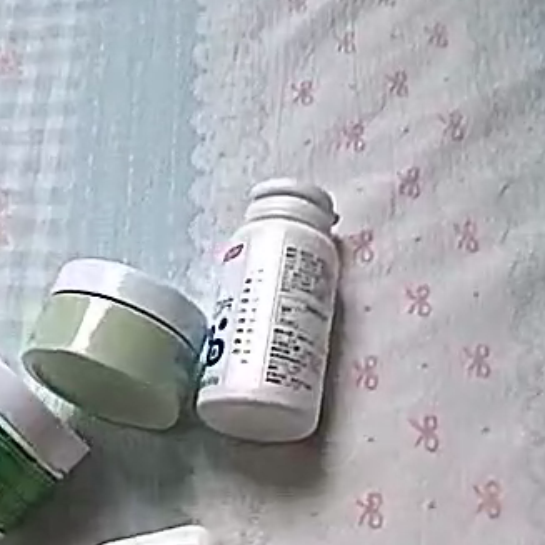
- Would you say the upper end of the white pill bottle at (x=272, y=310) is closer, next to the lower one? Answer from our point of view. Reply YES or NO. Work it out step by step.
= Ends: upper (x=296, y=180); lower (x=246, y=440)
Axis, lower to upper (right, down, forward): (0.17, -0.87, 0.47)
Result: NO
